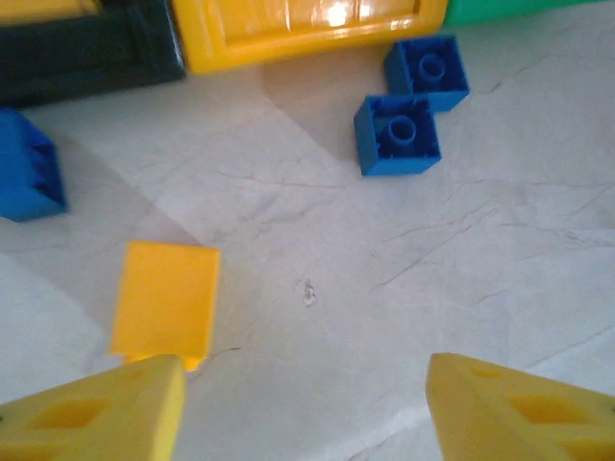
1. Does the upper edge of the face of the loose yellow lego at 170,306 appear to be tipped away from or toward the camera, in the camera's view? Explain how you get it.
Normal (right, down, forward): [0.13, -0.38, -0.92]
Result: Away.
